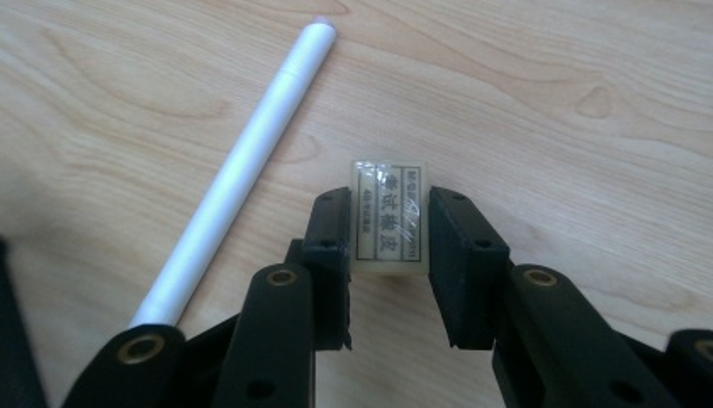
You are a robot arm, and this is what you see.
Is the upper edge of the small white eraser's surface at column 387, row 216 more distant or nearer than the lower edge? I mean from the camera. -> more distant
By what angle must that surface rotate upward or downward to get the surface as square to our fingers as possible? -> turn it 31 degrees downward
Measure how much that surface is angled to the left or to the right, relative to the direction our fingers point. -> 1 degree to the left
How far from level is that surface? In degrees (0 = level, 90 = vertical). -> 4 degrees
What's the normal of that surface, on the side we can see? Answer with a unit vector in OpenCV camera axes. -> x=0.01, y=-0.22, z=-0.98
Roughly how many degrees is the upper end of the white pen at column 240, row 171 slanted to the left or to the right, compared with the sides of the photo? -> 30 degrees to the right
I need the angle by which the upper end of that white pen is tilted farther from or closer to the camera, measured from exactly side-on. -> 11 degrees farther from the camera
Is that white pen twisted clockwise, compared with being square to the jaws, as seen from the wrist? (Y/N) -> Y
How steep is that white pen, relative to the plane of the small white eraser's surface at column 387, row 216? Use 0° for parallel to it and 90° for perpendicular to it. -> 1 degree
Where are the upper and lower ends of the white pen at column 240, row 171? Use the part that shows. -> column 327, row 20 and column 148, row 333
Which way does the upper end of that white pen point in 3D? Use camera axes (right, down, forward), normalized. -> x=0.42, y=-0.88, z=0.22
